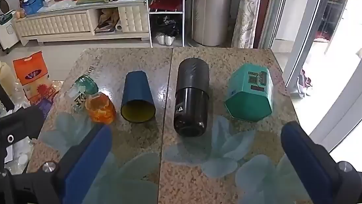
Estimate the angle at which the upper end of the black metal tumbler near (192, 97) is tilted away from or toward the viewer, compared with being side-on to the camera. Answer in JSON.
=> {"direction": "away", "degrees": 34}
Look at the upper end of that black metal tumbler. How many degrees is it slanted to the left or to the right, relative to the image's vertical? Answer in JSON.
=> {"direction": "right", "degrees": 3}
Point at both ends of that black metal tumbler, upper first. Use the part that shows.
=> (194, 57) and (189, 137)
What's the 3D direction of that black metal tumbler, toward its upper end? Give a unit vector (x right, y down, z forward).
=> (0.08, -0.85, 0.52)
